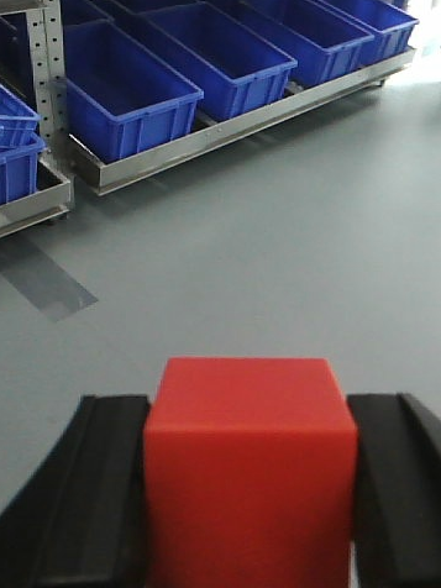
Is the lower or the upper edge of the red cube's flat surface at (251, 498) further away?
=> the lower edge
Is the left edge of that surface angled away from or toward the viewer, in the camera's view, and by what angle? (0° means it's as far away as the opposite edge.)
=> 6 deg toward the viewer
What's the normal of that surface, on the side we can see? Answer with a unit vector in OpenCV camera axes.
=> x=0.04, y=0.29, z=-0.96
